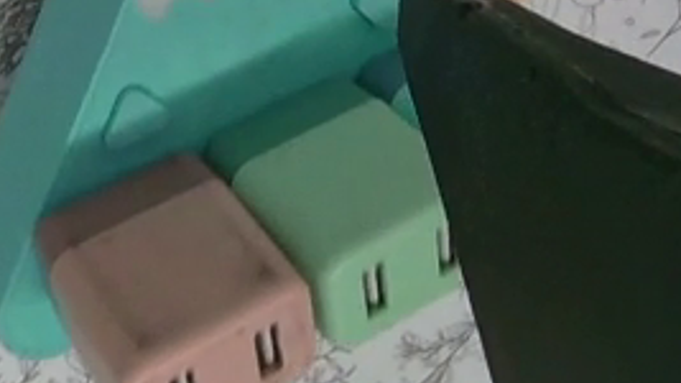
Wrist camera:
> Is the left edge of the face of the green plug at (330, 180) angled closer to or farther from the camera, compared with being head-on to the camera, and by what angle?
3 degrees closer to the camera
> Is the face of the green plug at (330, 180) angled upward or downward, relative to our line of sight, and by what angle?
46 degrees upward
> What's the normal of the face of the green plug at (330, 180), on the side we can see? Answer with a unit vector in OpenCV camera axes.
[0.04, -0.71, -0.70]
